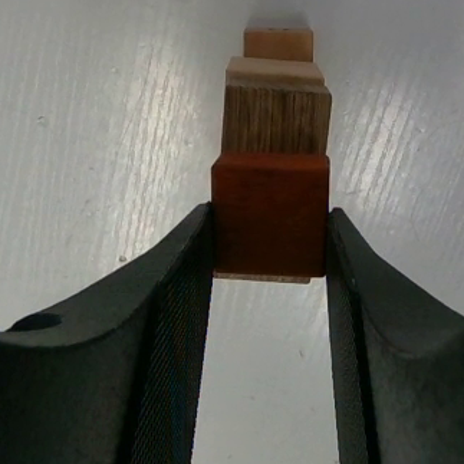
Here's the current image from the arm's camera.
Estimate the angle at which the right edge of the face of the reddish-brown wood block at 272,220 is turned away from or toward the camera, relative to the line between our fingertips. Toward by 1°.
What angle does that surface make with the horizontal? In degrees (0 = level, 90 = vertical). 8°.
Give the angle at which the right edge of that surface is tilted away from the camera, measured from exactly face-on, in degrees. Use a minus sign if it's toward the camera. -4
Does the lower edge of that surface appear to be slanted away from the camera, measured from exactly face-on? Yes.
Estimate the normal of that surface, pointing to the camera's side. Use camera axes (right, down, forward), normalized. [-0.13, 0.33, -0.94]
